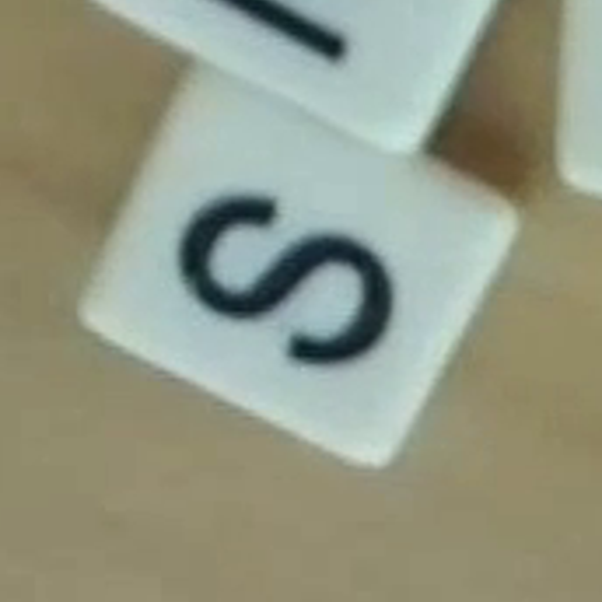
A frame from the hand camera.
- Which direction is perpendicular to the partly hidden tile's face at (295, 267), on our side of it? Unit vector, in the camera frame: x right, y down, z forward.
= x=-0.30, y=0.39, z=-0.87
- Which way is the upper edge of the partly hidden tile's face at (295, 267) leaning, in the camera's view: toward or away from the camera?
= toward
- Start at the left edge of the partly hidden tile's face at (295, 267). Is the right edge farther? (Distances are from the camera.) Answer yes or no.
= no
